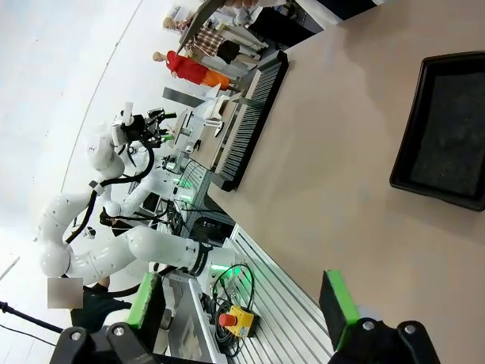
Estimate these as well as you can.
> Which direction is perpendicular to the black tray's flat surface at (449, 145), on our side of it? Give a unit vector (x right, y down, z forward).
x=-0.87, y=-0.35, z=-0.35
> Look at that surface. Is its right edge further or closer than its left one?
closer
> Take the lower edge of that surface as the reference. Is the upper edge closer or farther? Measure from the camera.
farther
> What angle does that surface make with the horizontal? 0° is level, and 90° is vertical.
0 degrees
